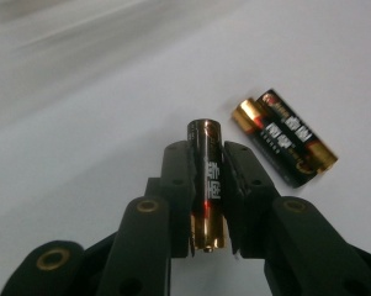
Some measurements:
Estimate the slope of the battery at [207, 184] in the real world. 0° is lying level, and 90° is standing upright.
4 deg
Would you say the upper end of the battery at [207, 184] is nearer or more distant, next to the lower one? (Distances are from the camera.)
more distant
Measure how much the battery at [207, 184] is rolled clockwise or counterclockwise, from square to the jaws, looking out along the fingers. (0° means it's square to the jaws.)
clockwise by 2 deg
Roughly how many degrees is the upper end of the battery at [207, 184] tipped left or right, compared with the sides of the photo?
0 deg
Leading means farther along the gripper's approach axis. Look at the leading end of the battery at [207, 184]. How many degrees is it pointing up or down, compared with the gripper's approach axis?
up by 54 deg
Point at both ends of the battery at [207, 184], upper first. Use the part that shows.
[207, 120] and [207, 252]
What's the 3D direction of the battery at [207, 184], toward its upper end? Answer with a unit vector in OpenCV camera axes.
[0.02, -0.95, 0.31]
